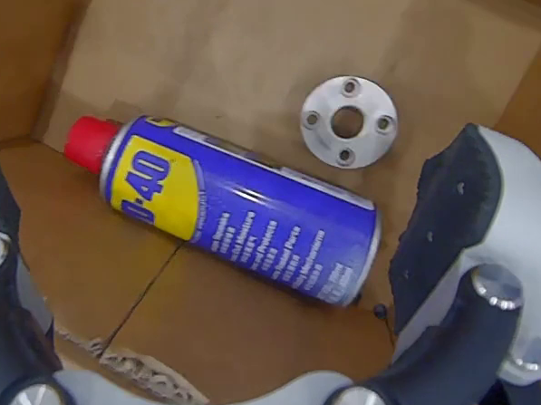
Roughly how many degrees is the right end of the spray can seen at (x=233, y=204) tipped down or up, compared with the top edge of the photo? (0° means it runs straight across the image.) 24 degrees down
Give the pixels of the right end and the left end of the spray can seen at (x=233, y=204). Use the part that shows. (x=372, y=264) and (x=102, y=147)
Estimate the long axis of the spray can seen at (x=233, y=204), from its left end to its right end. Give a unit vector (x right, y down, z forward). (0.92, 0.38, -0.01)
